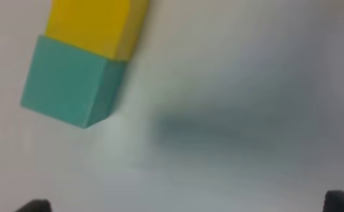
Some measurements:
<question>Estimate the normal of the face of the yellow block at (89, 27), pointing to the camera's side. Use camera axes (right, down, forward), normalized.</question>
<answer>[-0.07, 0.03, -1.00]</answer>
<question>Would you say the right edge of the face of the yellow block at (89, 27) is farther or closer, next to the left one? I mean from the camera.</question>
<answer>closer</answer>
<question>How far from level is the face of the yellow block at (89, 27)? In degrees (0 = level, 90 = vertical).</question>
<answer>2 degrees</answer>
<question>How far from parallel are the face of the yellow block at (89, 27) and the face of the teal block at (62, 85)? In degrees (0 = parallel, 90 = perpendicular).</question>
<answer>3 degrees</answer>
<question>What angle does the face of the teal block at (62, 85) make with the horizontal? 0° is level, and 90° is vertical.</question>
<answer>1 degree</answer>
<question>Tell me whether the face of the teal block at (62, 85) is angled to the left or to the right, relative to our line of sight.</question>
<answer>left</answer>
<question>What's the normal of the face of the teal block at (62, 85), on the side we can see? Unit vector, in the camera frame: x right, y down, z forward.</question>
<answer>[-0.11, 0.07, -0.99]</answer>
